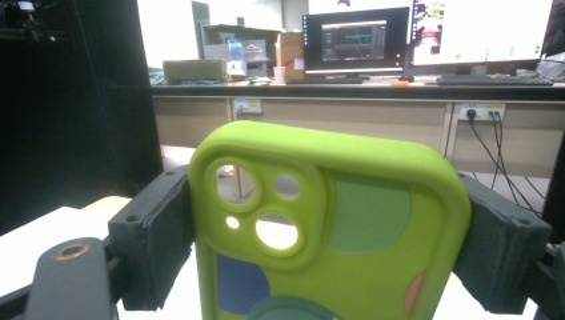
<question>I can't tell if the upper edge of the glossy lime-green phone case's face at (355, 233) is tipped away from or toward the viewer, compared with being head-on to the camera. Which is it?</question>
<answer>Toward the viewer.</answer>
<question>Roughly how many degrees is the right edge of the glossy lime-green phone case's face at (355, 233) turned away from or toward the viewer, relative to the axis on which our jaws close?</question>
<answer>11° toward the viewer.</answer>
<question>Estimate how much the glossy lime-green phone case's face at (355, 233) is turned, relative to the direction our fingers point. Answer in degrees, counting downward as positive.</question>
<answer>0</answer>
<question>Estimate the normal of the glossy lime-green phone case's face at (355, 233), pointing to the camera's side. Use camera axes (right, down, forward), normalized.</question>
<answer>x=-0.18, y=0.28, z=-0.94</answer>
